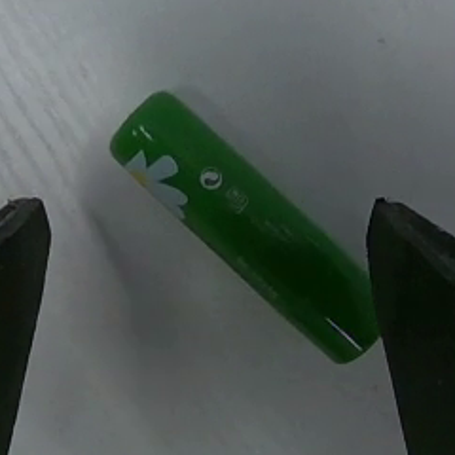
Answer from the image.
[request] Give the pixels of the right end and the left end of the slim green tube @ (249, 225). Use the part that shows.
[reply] (372, 344) and (133, 112)
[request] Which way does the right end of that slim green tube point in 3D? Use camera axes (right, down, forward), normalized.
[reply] [0.70, 0.67, 0.22]
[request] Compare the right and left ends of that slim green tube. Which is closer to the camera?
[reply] Left
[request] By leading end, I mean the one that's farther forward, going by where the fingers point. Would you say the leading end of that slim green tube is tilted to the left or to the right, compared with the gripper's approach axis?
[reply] Left
